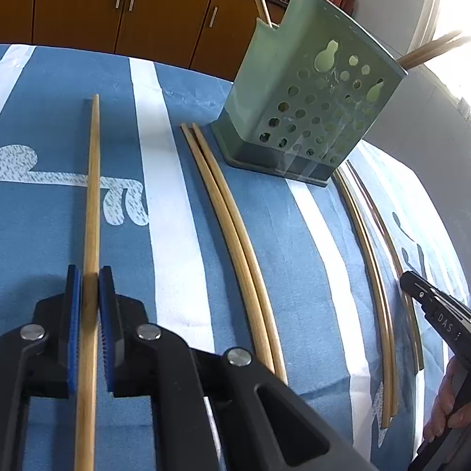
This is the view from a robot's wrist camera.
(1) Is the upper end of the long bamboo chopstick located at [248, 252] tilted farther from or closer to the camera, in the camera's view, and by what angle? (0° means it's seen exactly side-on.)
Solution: 29° farther from the camera
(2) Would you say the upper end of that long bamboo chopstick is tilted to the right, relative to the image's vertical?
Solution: no
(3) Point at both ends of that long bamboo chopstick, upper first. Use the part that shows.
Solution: [193, 123] and [283, 385]
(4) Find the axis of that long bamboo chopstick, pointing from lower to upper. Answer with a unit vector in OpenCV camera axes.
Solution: (-0.32, -0.83, 0.45)
